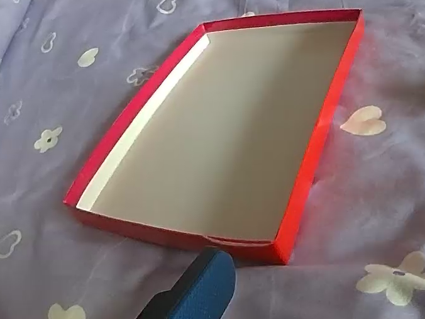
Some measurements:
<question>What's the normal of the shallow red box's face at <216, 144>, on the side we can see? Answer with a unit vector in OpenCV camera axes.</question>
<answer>(-0.39, -0.67, -0.63)</answer>
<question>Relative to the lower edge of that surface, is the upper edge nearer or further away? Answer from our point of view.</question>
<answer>further away</answer>
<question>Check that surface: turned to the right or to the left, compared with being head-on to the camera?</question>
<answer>to the left</answer>
